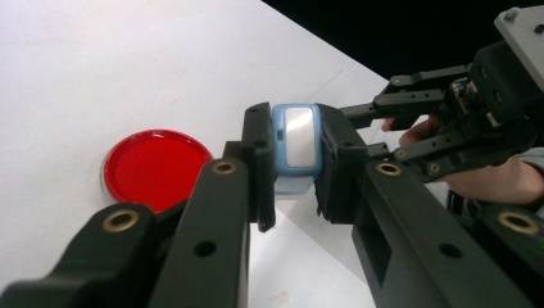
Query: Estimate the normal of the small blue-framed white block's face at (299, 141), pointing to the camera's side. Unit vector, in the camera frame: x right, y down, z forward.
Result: (-0.02, -0.27, -0.96)
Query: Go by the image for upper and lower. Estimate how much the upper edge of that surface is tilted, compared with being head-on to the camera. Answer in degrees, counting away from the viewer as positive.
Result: 18
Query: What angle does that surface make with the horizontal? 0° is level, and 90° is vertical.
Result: 33 deg
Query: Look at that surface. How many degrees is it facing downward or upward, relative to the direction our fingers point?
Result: 33 deg up
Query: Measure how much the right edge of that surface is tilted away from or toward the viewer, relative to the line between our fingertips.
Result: 1 deg toward
